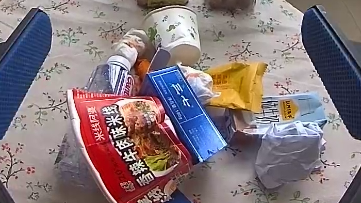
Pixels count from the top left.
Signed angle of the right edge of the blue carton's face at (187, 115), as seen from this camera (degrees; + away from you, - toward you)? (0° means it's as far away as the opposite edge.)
27
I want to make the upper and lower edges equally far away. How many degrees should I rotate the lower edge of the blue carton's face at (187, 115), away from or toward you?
Turn it away from me by 26 degrees
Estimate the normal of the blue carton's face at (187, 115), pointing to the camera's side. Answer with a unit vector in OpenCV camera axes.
[0.40, -0.43, -0.81]
